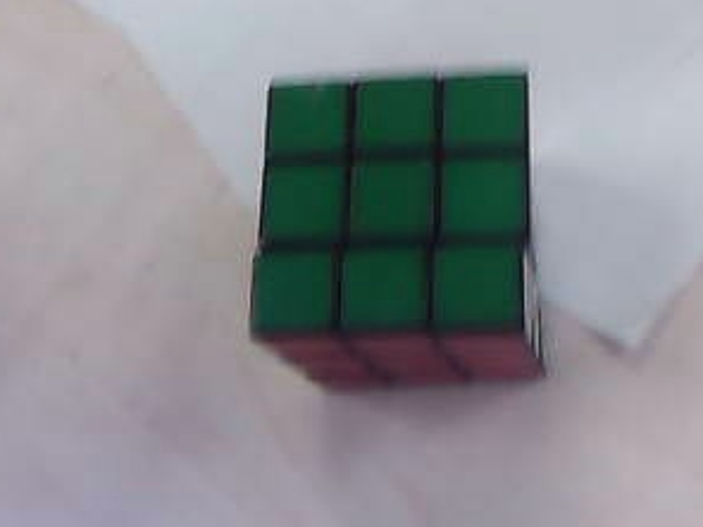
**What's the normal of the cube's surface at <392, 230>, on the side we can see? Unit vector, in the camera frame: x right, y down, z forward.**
[-0.19, -0.28, -0.94]

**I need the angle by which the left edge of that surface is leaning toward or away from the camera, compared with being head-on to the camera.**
10° away.

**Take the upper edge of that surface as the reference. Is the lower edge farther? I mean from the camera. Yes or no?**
No.

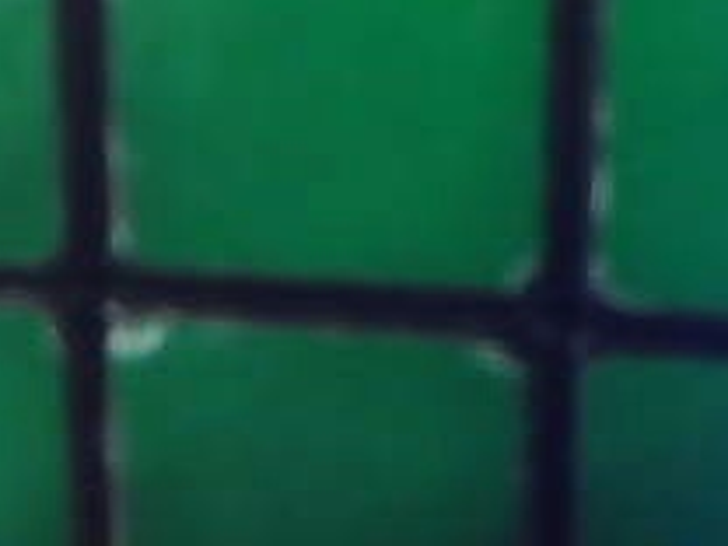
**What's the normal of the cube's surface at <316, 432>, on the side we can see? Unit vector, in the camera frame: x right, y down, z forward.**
[-0.16, 0.54, -0.82]

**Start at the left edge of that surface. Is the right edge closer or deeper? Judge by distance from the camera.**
Closer.

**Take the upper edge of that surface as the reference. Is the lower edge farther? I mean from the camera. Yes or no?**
Yes.

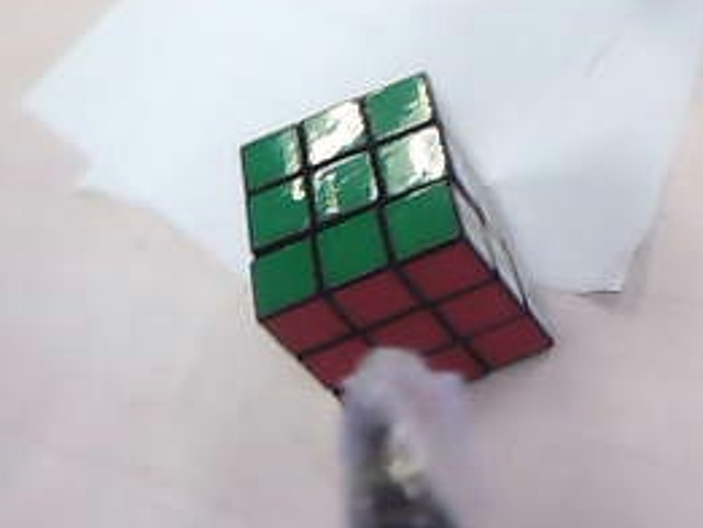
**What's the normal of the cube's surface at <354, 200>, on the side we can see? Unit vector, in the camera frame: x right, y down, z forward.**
[-0.41, -0.50, -0.77]

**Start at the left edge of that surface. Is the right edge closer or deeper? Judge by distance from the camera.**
Closer.

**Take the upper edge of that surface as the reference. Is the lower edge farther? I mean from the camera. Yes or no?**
No.

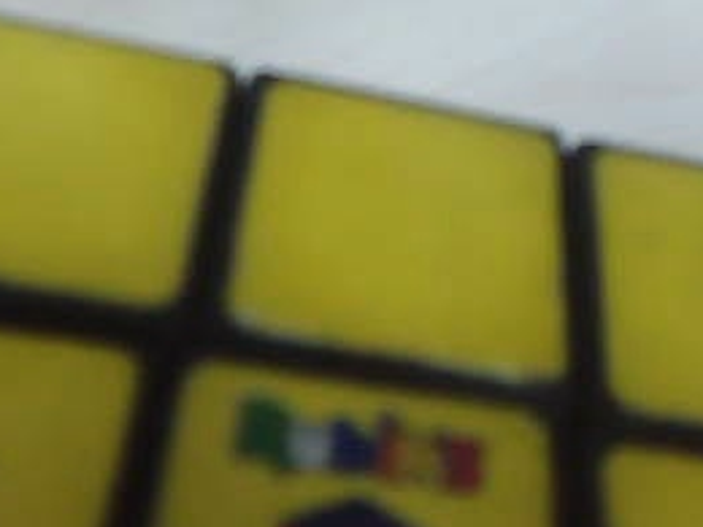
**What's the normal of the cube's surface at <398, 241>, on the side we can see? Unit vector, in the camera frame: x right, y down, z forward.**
[0.20, -0.62, -0.76]

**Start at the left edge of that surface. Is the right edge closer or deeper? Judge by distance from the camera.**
Deeper.

